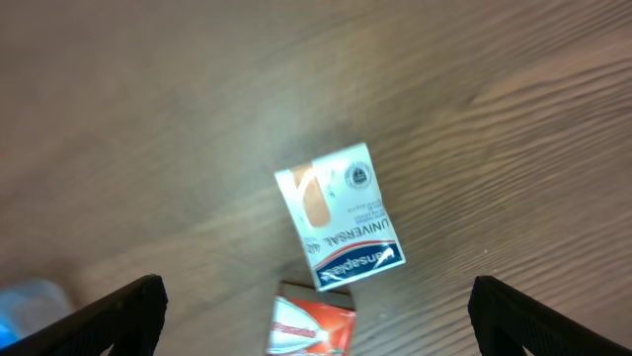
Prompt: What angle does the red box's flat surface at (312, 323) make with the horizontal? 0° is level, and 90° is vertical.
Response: 4°

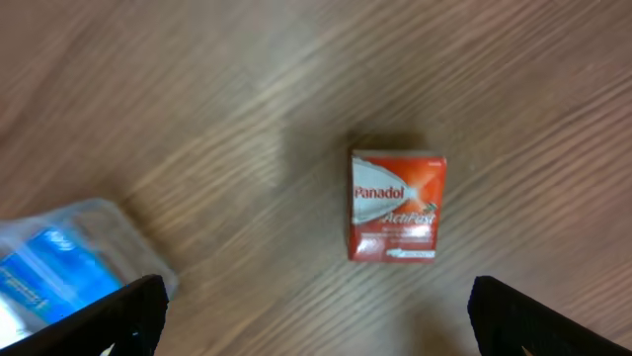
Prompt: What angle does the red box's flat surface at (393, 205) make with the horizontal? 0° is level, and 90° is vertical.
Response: 2°

